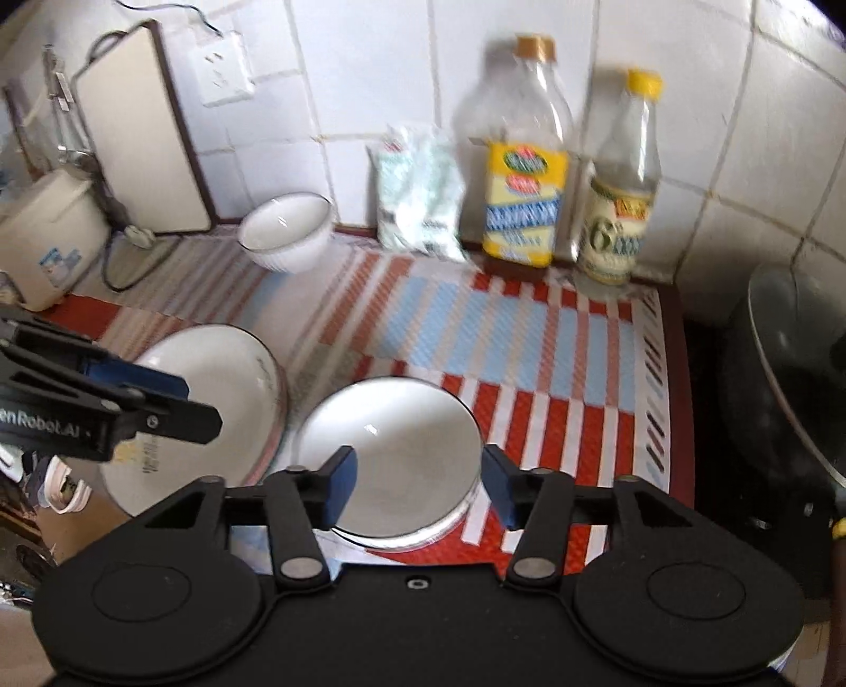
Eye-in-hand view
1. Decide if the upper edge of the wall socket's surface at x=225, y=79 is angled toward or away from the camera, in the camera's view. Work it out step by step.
Normal (right, down, forward): x=-0.27, y=0.77, z=-0.58
Result: Toward.
